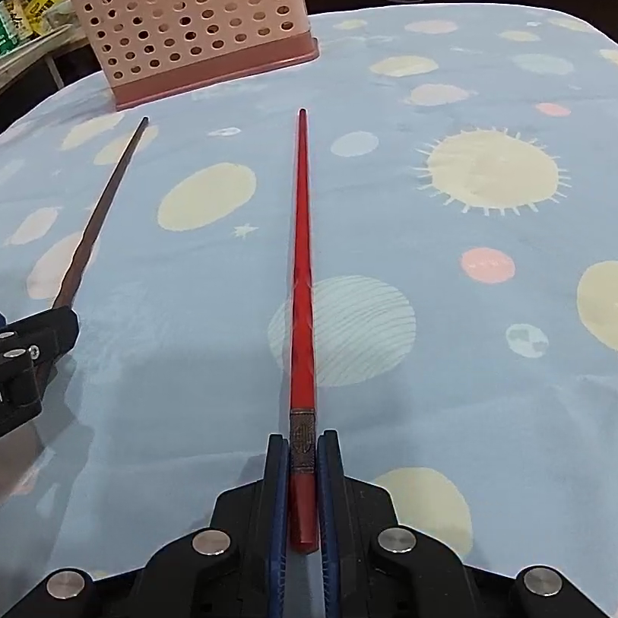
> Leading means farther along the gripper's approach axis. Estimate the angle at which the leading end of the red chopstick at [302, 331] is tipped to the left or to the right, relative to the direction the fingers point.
0°
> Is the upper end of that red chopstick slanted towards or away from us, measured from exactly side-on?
Away
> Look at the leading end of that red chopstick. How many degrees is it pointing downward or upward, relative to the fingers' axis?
Up by 35°
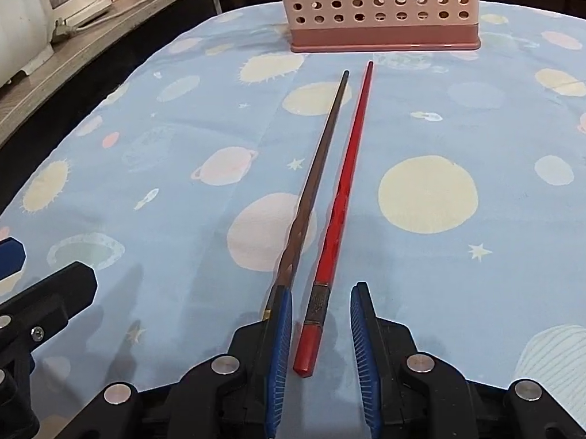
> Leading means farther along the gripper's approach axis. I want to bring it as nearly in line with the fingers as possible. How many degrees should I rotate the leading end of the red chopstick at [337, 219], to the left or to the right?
Turn it left by 14°
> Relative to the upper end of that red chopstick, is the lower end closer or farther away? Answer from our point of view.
Closer
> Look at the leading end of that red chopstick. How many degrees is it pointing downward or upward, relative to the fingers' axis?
Up by 36°
